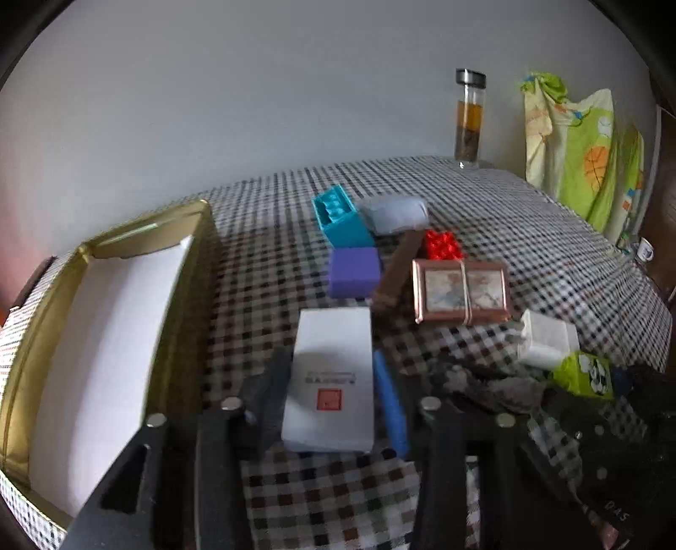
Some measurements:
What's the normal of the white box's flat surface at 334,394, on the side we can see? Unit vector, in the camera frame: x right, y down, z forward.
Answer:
(-0.04, -0.70, -0.71)
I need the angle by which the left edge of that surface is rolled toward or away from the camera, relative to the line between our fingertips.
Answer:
4° away
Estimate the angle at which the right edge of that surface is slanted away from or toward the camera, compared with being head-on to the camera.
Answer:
3° toward
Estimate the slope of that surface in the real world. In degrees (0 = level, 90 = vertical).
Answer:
5°
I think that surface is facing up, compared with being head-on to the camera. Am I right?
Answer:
Yes
